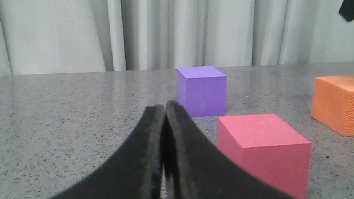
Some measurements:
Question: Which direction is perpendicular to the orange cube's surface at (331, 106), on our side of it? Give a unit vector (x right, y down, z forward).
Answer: (-0.97, 0.10, -0.21)

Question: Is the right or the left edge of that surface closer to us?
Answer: the right edge

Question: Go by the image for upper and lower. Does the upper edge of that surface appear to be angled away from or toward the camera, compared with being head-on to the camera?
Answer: toward the camera

